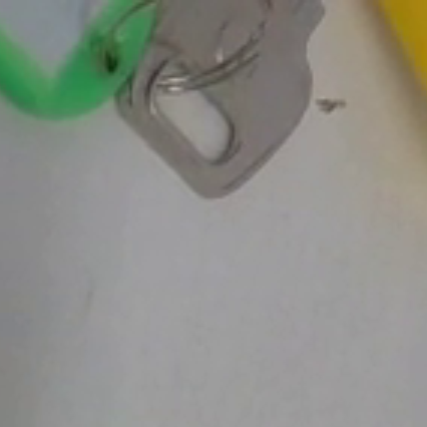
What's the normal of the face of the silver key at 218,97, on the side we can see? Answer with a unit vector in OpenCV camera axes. x=0.62, y=0.05, z=-0.78
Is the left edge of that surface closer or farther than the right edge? closer
